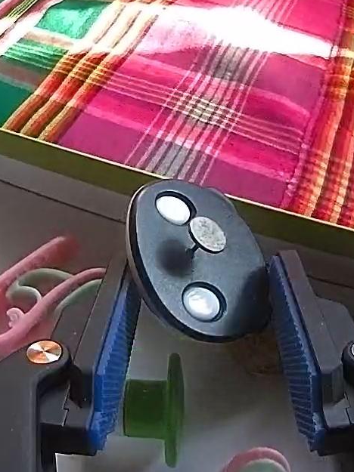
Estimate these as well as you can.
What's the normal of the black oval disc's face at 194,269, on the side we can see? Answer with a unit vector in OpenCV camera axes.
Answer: (0.45, -0.47, -0.76)
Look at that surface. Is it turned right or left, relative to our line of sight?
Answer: right
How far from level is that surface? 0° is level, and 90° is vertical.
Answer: 27 degrees
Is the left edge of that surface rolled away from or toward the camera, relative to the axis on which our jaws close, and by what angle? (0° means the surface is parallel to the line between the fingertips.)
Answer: 28 degrees toward
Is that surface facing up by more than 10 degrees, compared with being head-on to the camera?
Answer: yes
